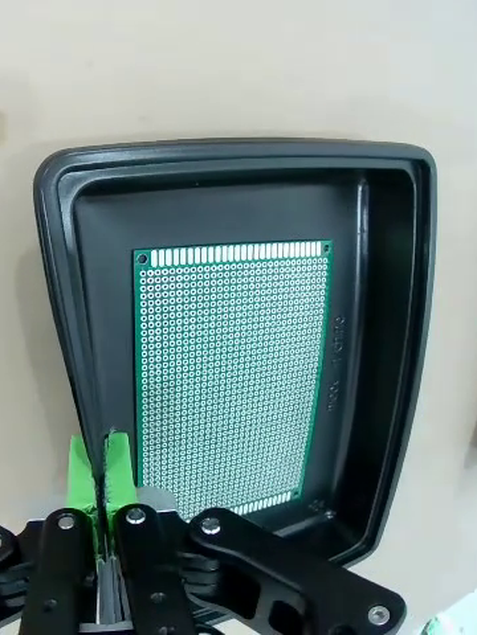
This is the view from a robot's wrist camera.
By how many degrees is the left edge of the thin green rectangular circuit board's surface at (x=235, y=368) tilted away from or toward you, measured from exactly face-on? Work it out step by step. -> Normal (right, down, forward): [0.44, 0.29, -0.85]
Result: 28 deg toward me
